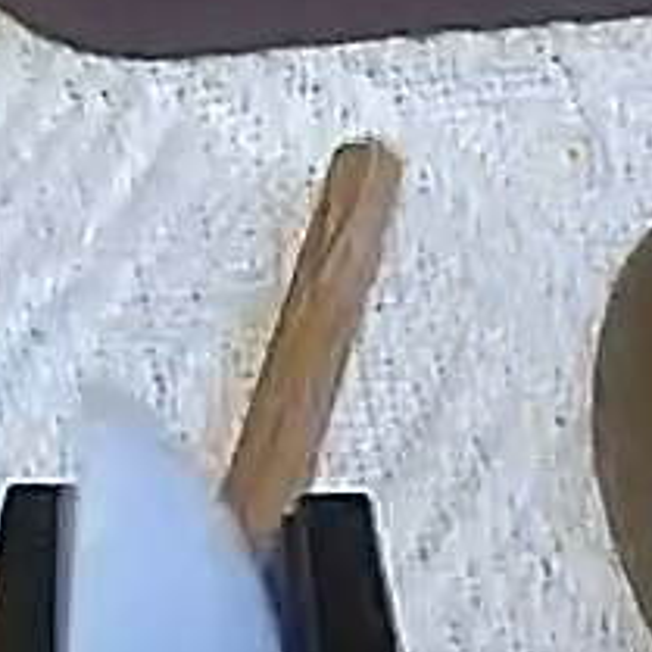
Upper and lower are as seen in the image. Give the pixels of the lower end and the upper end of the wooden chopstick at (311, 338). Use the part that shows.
(245, 538) and (376, 138)
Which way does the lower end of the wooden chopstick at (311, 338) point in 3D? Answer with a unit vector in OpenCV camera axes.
(-0.26, 0.82, -0.50)
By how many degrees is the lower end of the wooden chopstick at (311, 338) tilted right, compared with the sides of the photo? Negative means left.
-18
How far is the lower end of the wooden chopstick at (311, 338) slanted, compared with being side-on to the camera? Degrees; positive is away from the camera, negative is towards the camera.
-30
